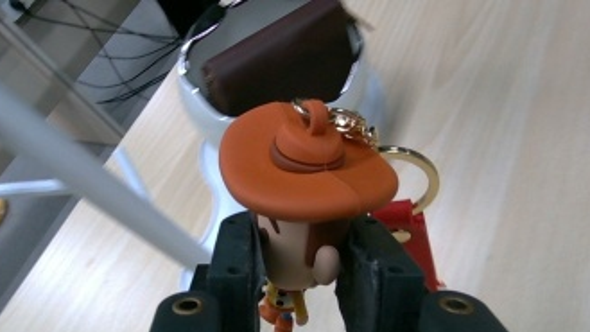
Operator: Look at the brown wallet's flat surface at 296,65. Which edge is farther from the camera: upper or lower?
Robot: Lower
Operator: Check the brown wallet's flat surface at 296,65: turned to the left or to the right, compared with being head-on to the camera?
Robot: Right
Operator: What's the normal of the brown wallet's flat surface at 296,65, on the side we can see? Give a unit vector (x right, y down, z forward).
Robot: (0.50, 0.34, -0.80)
